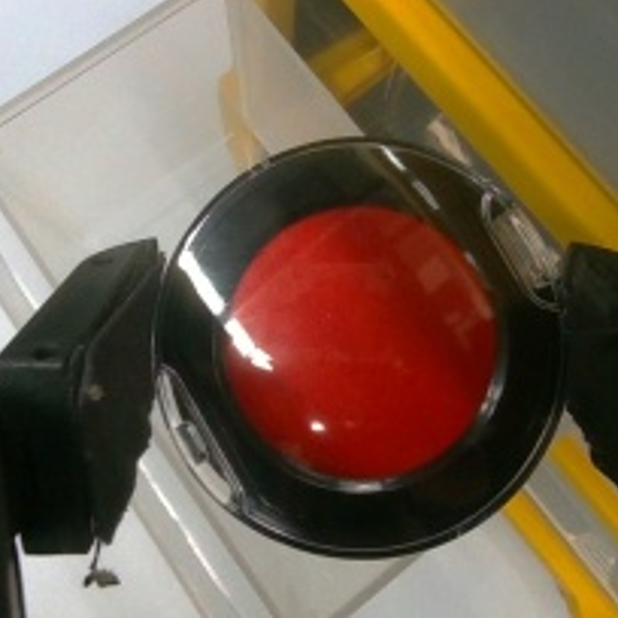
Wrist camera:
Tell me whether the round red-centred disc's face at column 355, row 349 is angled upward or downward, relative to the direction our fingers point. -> up
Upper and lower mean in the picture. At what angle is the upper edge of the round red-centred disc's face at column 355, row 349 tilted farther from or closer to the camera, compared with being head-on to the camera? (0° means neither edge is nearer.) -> 4 degrees closer
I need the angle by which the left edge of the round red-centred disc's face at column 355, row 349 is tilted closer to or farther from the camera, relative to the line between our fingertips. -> 0 degrees
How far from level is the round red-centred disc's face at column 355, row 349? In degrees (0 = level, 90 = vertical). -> 11 degrees
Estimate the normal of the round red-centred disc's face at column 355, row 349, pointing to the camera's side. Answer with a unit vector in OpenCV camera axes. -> x=0.02, y=0.00, z=-1.00
